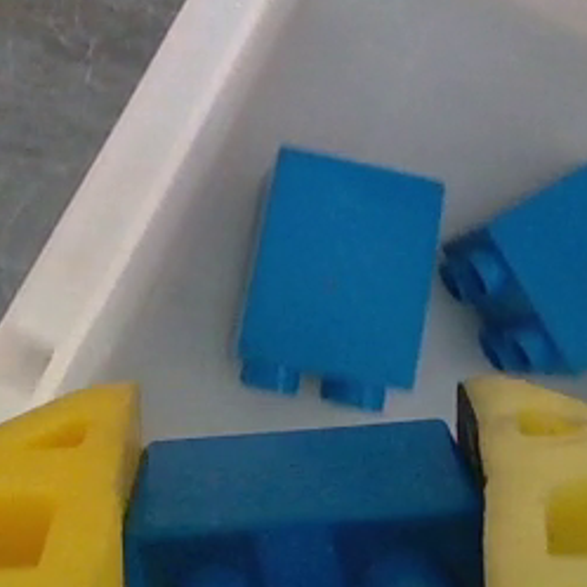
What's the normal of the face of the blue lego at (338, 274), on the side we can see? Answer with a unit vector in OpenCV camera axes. (0.13, -0.06, -0.99)
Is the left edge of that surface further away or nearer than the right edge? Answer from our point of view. Nearer
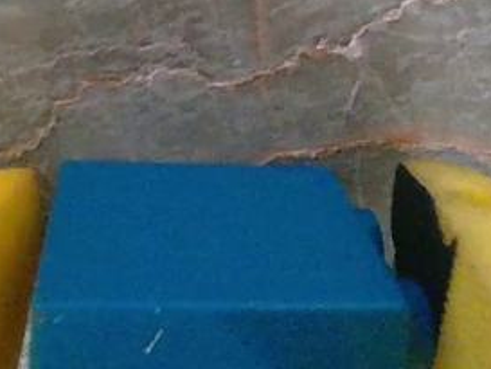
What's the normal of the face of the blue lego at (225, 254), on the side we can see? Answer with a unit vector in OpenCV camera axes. (0.09, -0.82, -0.56)
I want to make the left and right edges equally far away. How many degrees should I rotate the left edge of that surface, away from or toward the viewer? Turn it away from the viewer by 7 degrees
